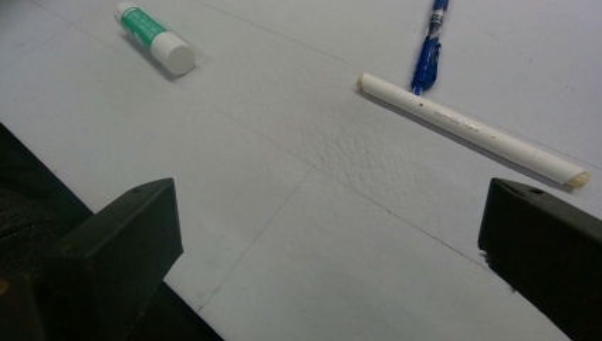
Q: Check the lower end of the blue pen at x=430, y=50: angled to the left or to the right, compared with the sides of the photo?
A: Left
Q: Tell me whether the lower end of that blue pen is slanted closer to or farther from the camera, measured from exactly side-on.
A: Closer
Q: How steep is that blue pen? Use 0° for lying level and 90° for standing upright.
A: 1 degree
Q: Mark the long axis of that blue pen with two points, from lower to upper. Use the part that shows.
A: x=420, y=95 and x=441, y=0
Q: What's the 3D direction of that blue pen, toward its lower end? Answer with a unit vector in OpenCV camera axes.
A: (-0.33, 0.85, -0.41)
